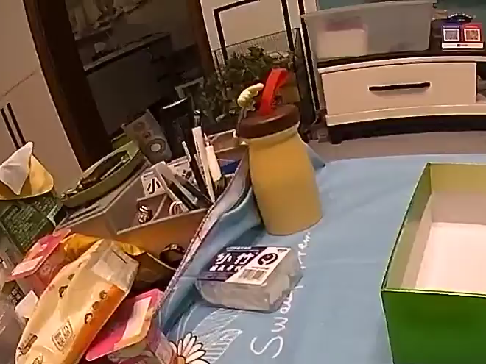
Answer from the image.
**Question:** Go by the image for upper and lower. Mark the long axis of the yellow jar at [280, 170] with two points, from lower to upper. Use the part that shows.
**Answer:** [297, 231] and [265, 109]

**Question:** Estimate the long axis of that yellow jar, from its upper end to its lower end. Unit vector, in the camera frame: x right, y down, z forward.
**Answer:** x=0.32, y=0.90, z=0.30

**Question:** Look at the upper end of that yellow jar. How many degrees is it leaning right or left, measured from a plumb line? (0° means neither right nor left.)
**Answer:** 0°

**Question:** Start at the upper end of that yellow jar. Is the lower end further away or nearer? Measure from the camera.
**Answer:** Further away

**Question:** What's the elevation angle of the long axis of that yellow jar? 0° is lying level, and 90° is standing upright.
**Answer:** 86°

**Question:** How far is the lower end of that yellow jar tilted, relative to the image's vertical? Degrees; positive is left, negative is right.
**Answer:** -15

